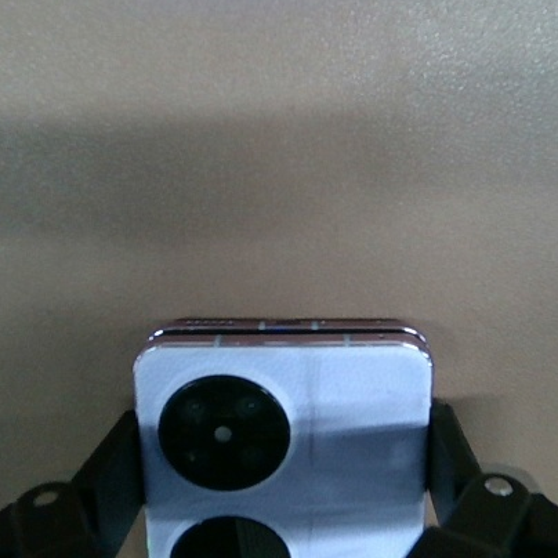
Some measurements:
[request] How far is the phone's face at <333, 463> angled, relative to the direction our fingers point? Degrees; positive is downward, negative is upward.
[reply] 3
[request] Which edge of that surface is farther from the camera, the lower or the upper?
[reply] the lower edge
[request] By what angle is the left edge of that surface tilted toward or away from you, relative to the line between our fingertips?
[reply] 0 degrees
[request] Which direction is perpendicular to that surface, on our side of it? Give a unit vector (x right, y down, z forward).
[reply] x=-0.07, y=0.26, z=-0.96
